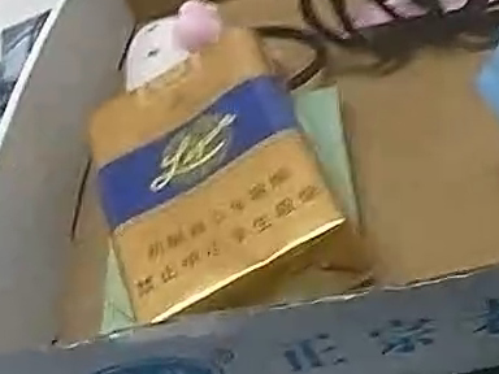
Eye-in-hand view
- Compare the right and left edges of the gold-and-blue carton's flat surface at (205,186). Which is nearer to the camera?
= right
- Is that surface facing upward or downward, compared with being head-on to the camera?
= up
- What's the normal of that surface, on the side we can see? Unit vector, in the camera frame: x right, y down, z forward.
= (-0.40, -0.63, -0.66)
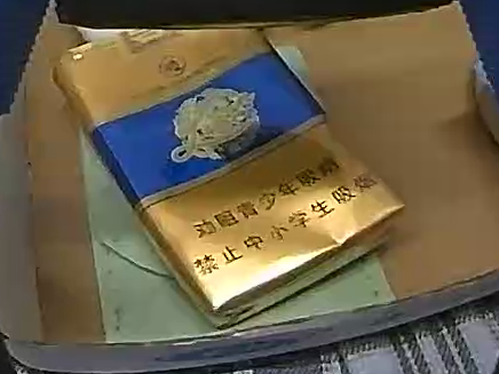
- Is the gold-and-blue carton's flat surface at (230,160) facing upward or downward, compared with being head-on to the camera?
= up
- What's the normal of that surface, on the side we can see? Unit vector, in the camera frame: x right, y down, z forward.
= (-0.03, -0.41, -0.91)
